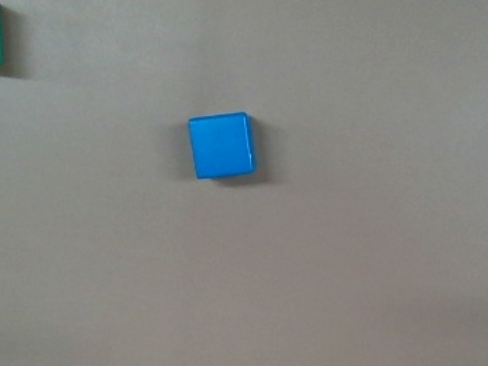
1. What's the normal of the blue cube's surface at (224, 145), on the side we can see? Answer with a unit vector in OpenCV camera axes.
x=-0.13, y=0.07, z=-0.99
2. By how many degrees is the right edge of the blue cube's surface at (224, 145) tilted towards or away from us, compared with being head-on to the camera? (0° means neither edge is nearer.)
9 degrees towards us
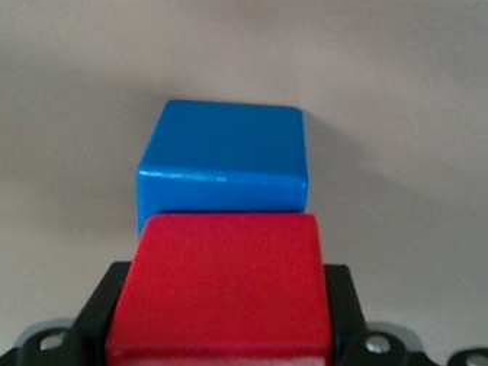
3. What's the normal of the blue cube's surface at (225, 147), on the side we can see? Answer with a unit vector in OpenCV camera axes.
x=0.04, y=-0.82, z=-0.58
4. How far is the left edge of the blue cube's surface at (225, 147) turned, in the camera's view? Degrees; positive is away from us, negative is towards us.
-3
